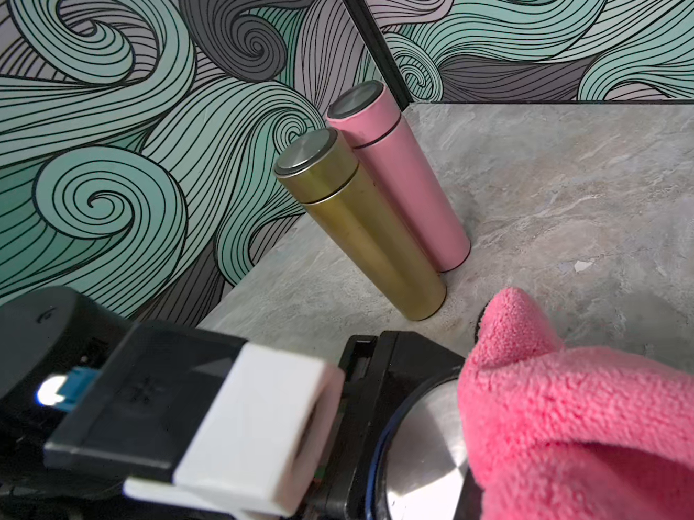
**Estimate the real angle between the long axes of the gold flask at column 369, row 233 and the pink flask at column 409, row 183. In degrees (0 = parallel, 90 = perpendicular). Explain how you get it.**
Ends: upper column 295, row 140; lower column 433, row 313
Axis, lower to upper (right, down, forward): x=-0.57, y=-0.61, z=-0.55
Other ends: upper column 351, row 88; lower column 458, row 265
Other axis, lower to upper: x=-0.57, y=-0.60, z=-0.56
Result: 1°

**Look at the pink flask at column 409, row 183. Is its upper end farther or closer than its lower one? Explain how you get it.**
Ends: upper column 351, row 88; lower column 458, row 265
Axis, lower to upper (right, down, forward): x=-0.57, y=-0.60, z=-0.56
Result: closer

